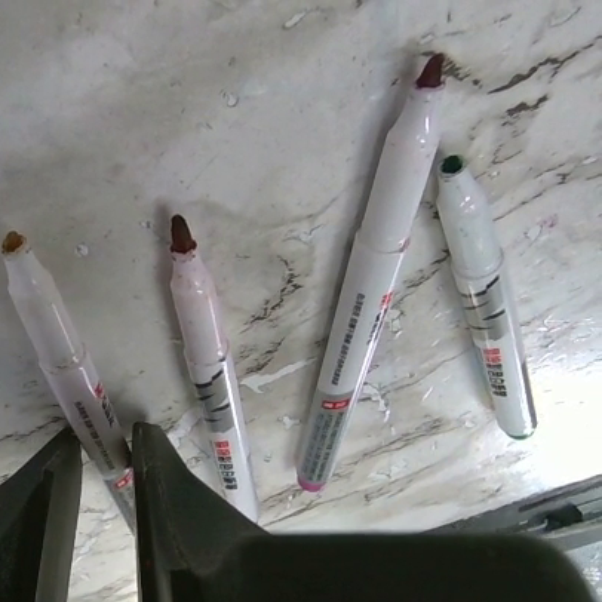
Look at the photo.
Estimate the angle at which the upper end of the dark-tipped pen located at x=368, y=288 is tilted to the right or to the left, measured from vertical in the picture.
right by 17 deg

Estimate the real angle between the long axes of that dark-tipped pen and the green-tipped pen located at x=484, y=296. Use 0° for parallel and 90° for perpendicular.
30 deg

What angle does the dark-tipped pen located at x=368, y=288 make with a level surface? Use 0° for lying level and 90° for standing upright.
2 deg

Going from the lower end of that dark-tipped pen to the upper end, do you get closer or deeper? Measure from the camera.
closer

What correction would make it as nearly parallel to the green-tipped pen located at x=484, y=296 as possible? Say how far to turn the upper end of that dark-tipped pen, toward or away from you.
turn it toward me by 10 deg

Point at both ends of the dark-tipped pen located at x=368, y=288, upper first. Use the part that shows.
x=438, y=55 and x=306, y=489

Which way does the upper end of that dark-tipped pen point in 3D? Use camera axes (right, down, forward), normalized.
(0.12, -0.72, -0.69)

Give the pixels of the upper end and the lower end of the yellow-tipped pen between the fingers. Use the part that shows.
x=4, y=234 and x=143, y=527

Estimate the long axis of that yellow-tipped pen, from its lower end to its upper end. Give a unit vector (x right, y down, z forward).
(-0.01, -0.71, -0.71)

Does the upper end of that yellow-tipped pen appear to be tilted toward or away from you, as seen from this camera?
toward

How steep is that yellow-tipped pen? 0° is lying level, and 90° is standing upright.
4 deg

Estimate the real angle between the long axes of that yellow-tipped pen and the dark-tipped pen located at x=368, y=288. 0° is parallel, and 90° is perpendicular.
8 deg

